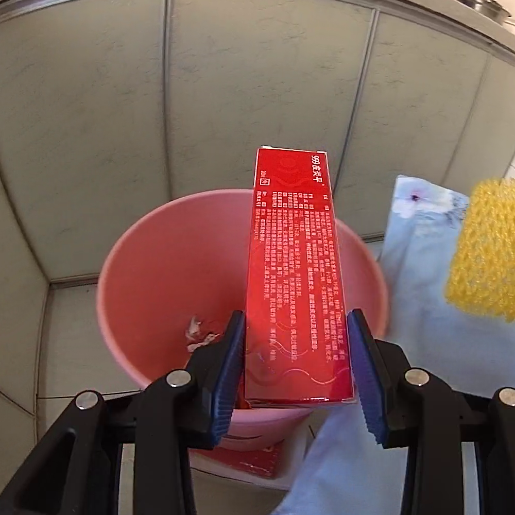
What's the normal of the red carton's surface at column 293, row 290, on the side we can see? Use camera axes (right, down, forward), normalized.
(0.00, -0.53, -0.85)
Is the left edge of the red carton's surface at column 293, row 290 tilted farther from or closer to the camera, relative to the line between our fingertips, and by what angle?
Closer by 5°
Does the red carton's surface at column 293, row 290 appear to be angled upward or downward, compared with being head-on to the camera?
Up
